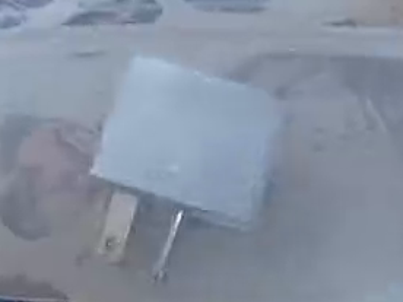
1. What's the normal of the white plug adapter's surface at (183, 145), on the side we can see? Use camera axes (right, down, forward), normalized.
[-0.18, 0.65, -0.74]
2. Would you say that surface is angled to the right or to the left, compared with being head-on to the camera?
left
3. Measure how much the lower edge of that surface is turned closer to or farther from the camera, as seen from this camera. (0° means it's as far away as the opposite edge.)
41° farther
